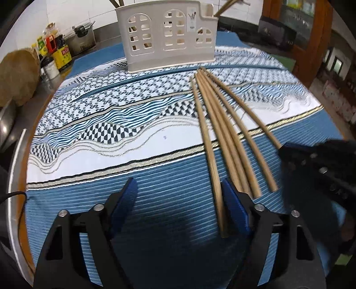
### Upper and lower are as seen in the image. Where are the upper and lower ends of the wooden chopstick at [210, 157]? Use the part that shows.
[190, 78] and [223, 237]

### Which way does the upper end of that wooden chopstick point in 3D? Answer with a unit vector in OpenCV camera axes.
(-0.07, -0.84, 0.54)

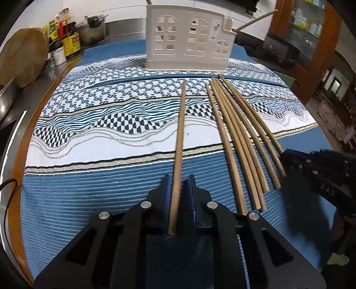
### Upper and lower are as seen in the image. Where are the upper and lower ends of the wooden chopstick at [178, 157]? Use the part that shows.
[184, 80] and [172, 234]

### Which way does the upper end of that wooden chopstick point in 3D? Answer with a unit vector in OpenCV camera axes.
(0.07, -0.80, 0.59)

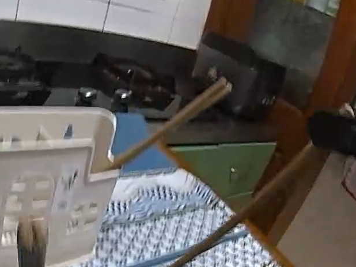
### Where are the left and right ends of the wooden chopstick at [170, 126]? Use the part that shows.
[108, 169] and [230, 82]

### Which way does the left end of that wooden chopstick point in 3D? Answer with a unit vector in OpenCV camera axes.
(-0.81, 0.56, 0.15)

